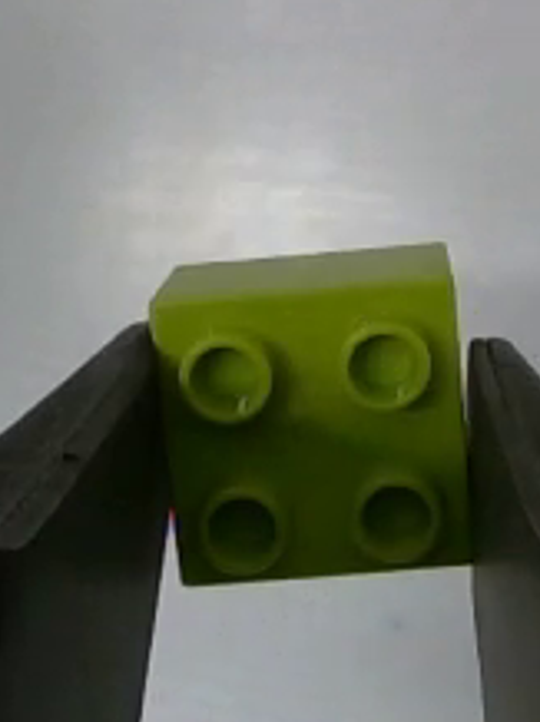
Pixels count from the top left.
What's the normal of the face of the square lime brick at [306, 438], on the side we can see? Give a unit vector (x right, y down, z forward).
[-0.11, 0.20, -0.97]
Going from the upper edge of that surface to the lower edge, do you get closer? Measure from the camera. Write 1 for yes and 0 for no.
0
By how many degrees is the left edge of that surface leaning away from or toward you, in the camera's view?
5° away.
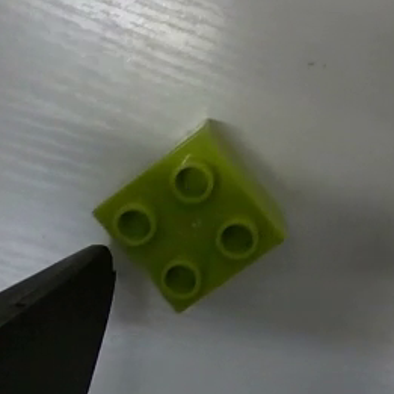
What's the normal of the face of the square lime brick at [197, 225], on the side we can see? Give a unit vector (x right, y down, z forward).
[-0.11, 0.24, -0.96]
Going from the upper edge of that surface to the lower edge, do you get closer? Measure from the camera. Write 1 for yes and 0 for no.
0
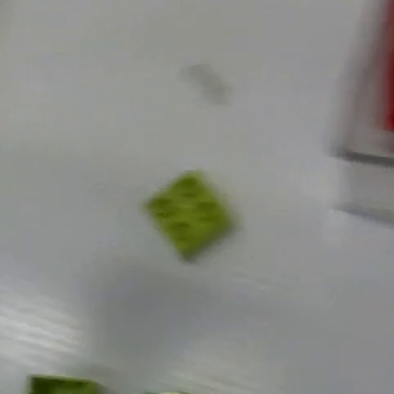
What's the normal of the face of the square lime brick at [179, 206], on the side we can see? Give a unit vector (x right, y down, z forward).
[-0.10, -0.37, -0.93]
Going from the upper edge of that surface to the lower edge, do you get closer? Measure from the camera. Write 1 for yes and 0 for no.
1
